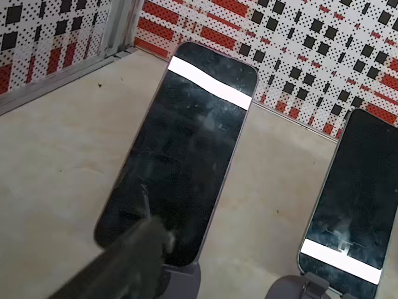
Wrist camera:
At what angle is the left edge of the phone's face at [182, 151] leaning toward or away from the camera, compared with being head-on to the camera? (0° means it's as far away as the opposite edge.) 3 degrees away from the camera
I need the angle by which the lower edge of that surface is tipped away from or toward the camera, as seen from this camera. 0 degrees
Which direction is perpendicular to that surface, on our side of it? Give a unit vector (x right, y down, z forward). [0.00, 0.00, -1.00]
